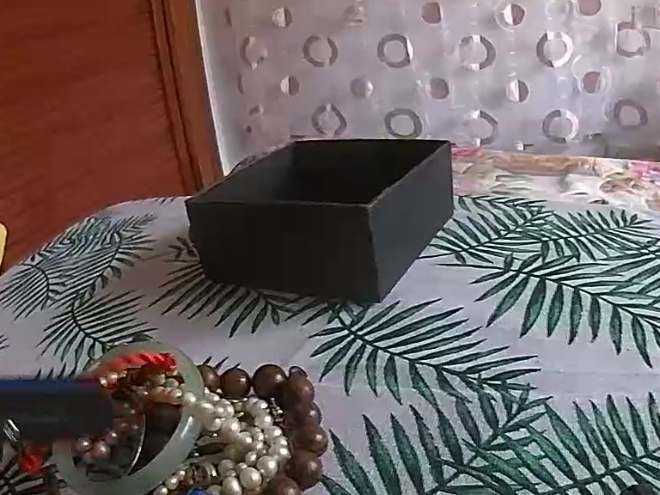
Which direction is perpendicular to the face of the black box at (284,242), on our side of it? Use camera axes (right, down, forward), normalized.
x=-0.47, y=0.46, z=-0.75

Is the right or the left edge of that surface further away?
left

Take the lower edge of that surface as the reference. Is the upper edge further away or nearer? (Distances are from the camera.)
nearer

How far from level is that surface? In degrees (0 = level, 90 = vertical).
89 degrees

